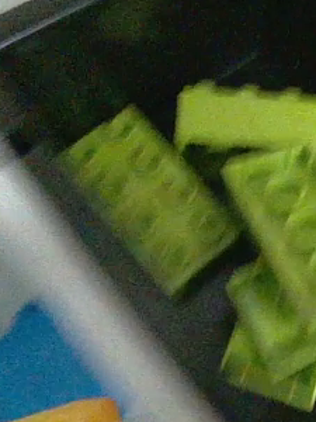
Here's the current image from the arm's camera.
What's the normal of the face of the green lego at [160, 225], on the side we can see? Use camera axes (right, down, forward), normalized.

[0.02, -0.36, -0.93]

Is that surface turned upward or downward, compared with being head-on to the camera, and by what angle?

20° up

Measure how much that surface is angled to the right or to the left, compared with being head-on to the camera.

1° right

